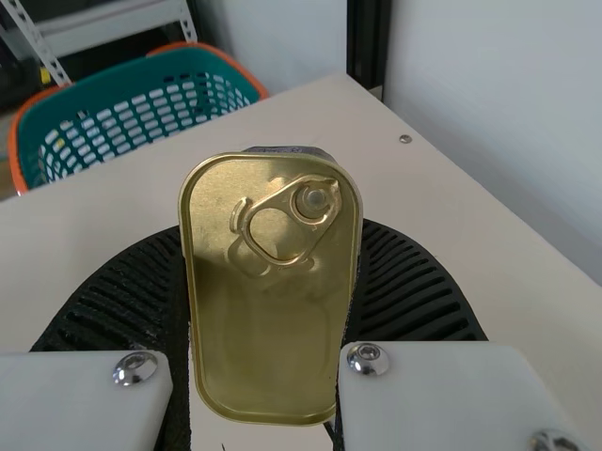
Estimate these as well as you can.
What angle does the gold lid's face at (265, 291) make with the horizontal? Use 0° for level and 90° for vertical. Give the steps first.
Normal (right, down, forward): x=-0.05, y=0.23, z=-0.97
Up: x=-0.11, y=-0.61, z=-0.79
Result: 51°
